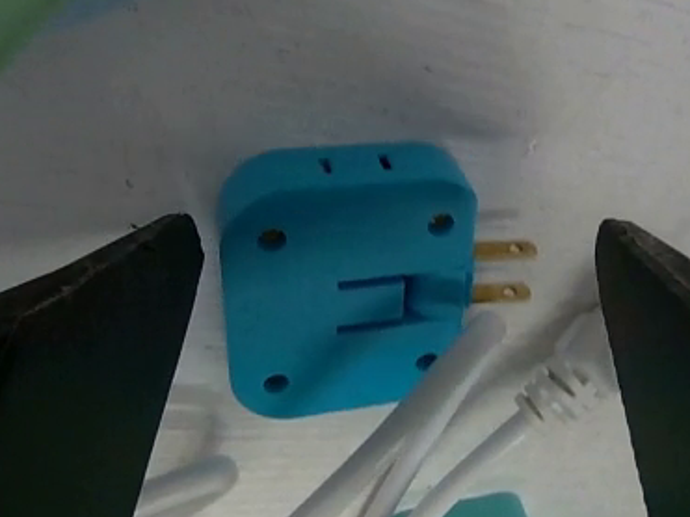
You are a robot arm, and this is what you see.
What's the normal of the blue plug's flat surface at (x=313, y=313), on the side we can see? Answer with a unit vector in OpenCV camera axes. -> x=0.16, y=0.57, z=-0.80
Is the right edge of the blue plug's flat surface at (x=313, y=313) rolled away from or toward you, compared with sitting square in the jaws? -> Away from me.
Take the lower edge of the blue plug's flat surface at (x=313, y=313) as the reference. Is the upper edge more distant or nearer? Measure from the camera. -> Nearer.
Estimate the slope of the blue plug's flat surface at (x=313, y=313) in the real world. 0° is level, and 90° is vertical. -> 2 deg.
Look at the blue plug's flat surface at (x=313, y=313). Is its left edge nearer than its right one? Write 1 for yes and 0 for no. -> 1
